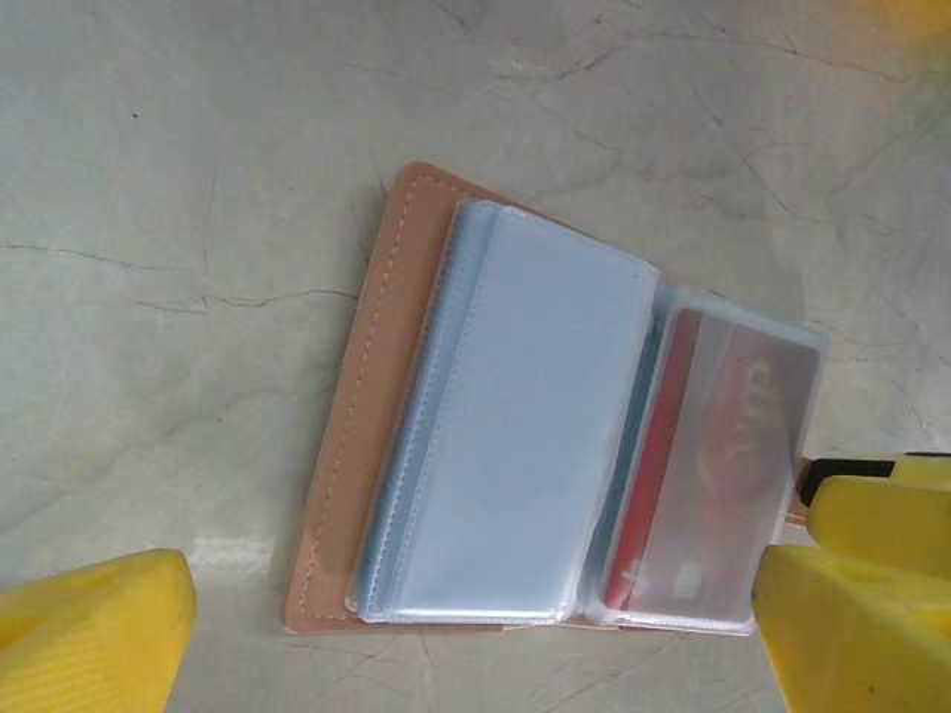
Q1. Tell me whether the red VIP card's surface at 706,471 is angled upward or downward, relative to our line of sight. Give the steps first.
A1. Normal (right, down, forward): [0.31, 0.09, -0.94]
Result: down

